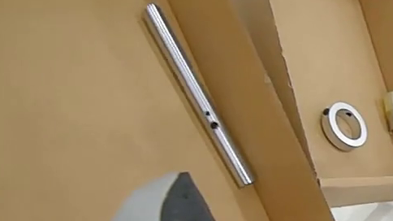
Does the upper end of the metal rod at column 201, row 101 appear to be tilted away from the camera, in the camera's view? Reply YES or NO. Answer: YES
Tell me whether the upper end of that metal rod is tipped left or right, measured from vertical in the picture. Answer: Left
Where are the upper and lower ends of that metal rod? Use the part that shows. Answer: column 148, row 4 and column 247, row 185
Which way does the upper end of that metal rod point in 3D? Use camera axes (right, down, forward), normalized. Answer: [-0.42, -0.86, 0.29]
